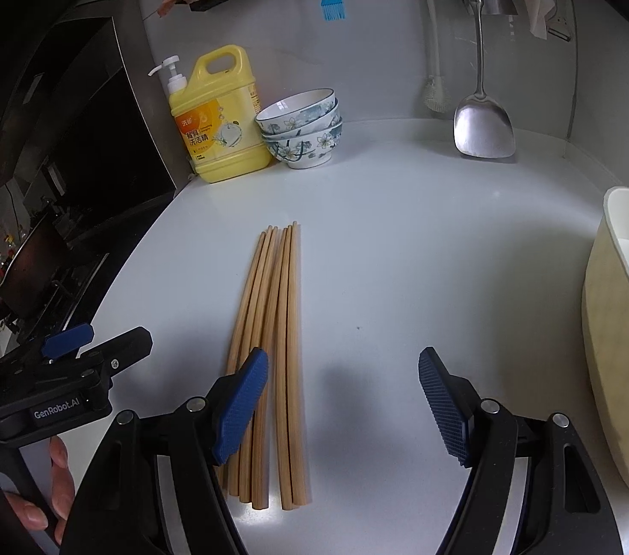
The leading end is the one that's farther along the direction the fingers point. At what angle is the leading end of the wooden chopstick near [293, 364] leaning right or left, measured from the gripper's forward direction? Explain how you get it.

Ends: upper [295, 221]; lower [301, 505]
Axis, lower to upper (right, down, forward): (-0.03, -0.74, 0.68)
Fingers: (0.11, -0.21, 0.97)
Result: 8 degrees left

